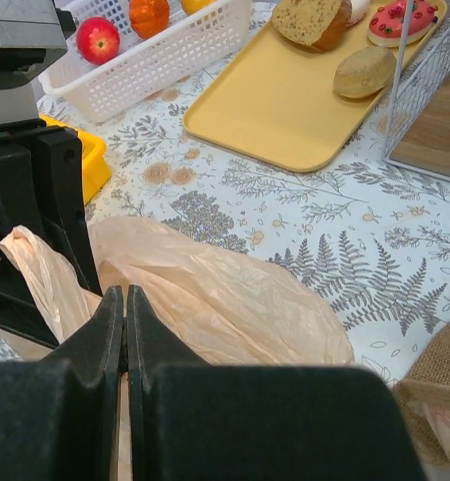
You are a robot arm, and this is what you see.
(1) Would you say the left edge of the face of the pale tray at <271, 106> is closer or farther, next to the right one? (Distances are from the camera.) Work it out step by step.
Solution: Normal (right, down, forward): x=-0.20, y=-0.51, z=-0.84
Result: farther
